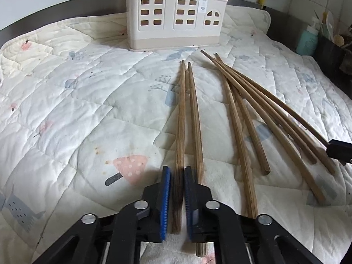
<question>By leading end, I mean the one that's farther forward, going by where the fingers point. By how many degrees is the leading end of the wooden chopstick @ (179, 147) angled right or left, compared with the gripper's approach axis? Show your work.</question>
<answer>Ends: upper (183, 60); lower (175, 233)
Axis, lower to upper (right, down, forward): [0.05, -0.76, 0.65]
Fingers: [0.00, -0.28, 0.96]
Result: 3 degrees right.</answer>
